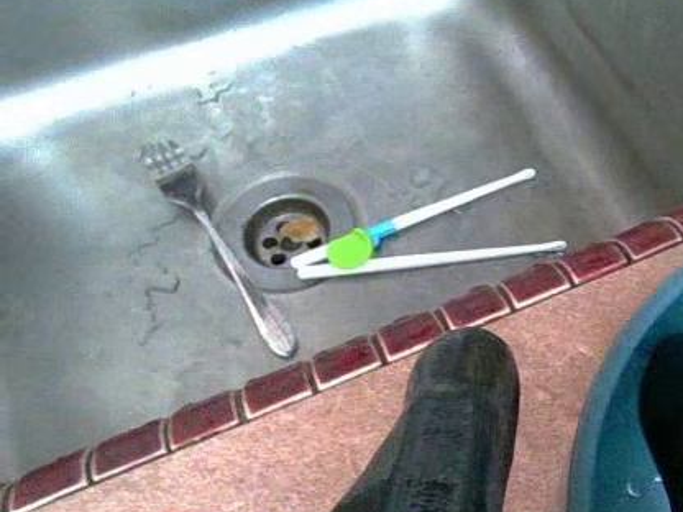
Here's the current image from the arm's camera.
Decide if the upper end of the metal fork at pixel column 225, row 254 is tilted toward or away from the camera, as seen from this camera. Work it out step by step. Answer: Ends: upper column 154, row 141; lower column 290, row 356
Axis, lower to upper (right, down, forward): (-0.49, -0.72, 0.50)
Result: away from the camera
